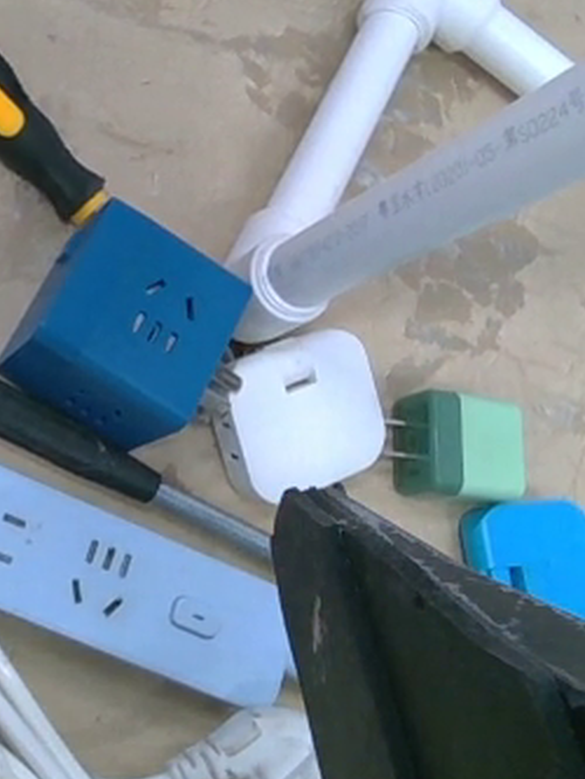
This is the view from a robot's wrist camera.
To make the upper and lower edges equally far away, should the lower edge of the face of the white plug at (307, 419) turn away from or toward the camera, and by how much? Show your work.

Normal (right, down, forward): (0.56, 0.01, -0.83)
Result: turn it 2 degrees toward the camera

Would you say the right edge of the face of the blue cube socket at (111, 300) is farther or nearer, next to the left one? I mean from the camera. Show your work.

Normal (right, down, forward): (0.50, -0.19, -0.85)
Result: farther

